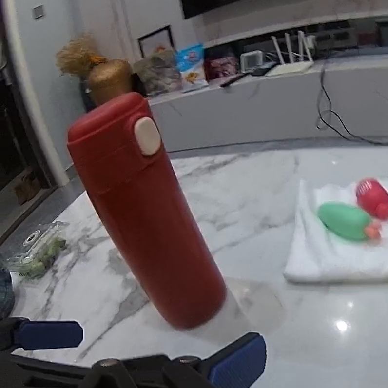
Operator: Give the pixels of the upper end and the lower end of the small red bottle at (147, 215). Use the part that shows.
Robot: (103, 104) and (206, 321)
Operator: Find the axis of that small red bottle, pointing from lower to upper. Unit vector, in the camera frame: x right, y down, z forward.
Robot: (-0.36, -0.84, -0.42)
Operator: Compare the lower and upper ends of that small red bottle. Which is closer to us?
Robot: the upper end
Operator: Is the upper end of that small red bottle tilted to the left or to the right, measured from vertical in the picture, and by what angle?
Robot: 25° to the left
